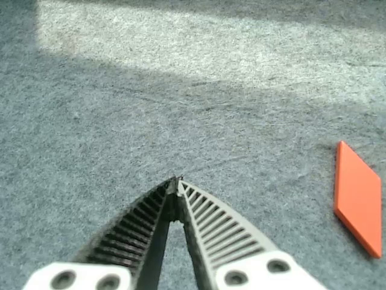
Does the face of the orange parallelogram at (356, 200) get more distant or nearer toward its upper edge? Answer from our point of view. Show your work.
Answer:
Normal (right, down, forward): [-0.13, -0.39, -0.91]
Result: more distant
